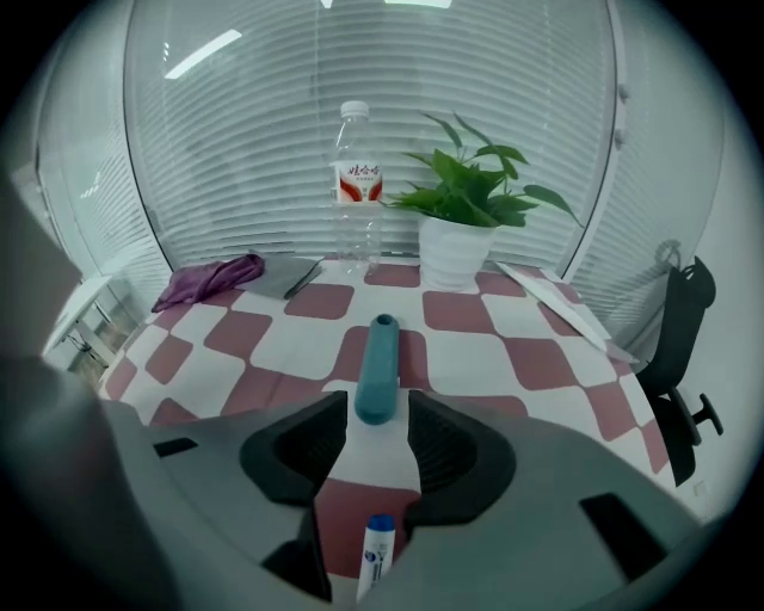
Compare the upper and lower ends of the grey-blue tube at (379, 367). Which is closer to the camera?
The lower end
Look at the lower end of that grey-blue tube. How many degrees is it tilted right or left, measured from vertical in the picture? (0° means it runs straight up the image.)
7° left
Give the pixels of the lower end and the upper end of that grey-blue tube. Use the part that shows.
(372, 424) and (386, 314)
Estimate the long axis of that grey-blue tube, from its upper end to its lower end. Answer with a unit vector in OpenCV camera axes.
(-0.10, 0.65, -0.76)
